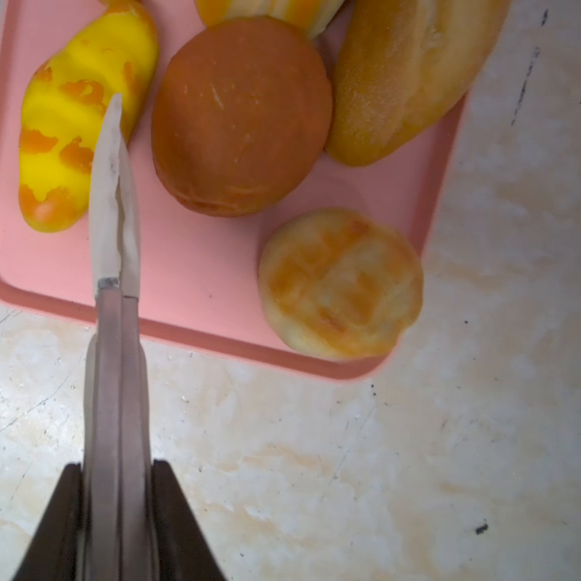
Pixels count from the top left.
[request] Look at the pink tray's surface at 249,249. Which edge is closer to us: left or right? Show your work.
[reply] Normal (right, down, forward): (0.42, 0.07, -0.91)
Result: the left edge
